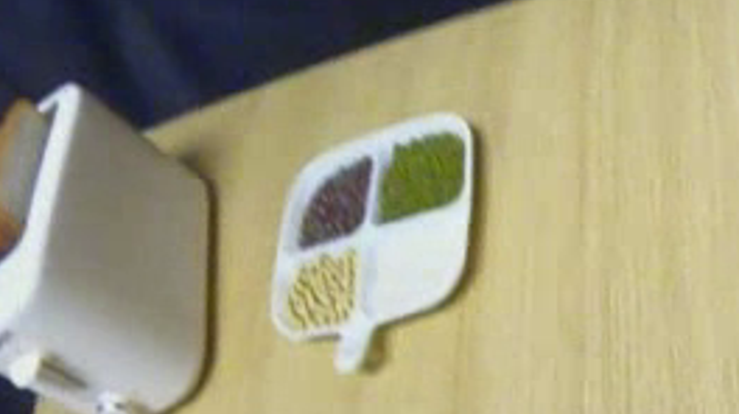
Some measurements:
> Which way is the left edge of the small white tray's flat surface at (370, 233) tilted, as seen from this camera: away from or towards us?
away from us
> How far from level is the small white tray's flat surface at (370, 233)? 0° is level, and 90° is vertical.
2°
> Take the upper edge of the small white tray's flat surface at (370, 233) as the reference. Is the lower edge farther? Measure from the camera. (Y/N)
N
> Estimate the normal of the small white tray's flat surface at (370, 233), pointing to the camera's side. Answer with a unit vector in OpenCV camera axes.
(-0.58, -0.52, -0.63)
